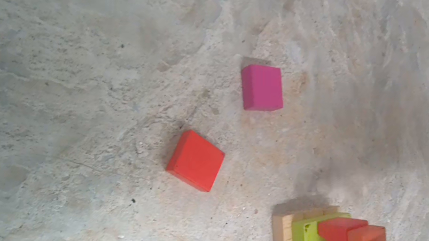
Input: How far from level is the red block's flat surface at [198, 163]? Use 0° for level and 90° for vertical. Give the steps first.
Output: Normal (right, down, forward): [0.46, -0.14, -0.88]
Up: [0.48, -0.15, -0.87]
Result: 1 degree.
